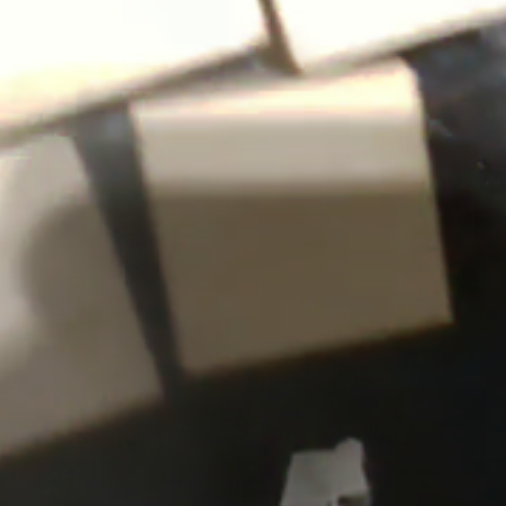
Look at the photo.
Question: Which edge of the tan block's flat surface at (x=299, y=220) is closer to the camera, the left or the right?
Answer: left

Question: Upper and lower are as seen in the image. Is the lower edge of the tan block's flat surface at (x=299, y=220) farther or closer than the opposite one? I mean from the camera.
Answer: farther

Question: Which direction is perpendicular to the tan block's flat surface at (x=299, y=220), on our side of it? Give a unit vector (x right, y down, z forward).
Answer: (0.14, 0.19, -0.97)

